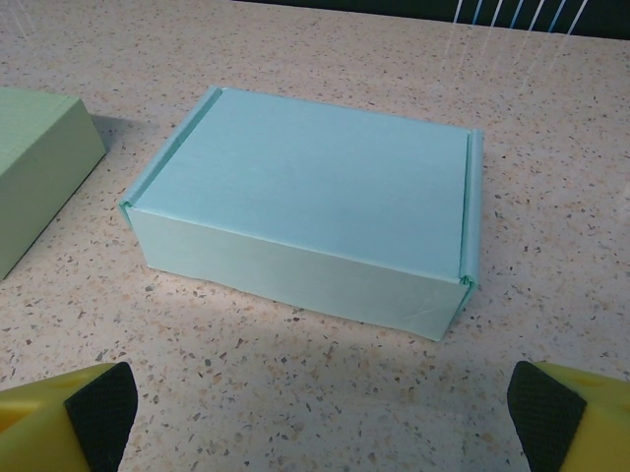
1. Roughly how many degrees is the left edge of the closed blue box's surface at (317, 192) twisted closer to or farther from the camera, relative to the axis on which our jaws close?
1° closer to the camera.
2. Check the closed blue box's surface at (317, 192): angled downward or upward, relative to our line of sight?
Upward.
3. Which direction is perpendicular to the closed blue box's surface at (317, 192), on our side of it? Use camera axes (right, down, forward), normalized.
x=0.00, y=-0.62, z=-0.78
